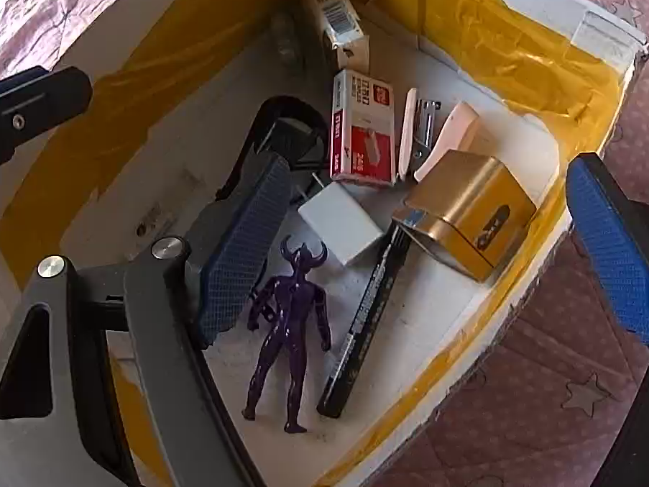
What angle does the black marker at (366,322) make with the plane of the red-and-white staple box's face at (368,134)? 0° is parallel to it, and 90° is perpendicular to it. 13°
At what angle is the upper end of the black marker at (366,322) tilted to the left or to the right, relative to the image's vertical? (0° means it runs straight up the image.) 22° to the right
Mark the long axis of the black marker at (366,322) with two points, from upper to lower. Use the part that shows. (404,225) and (326,417)
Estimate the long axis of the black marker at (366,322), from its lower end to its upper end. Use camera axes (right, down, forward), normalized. (0.40, -0.91, 0.07)
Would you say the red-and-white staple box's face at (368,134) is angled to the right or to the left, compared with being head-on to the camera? To the right
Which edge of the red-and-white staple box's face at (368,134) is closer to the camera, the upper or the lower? The lower edge
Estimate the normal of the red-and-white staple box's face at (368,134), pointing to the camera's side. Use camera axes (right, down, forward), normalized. (0.52, -0.10, -0.85)
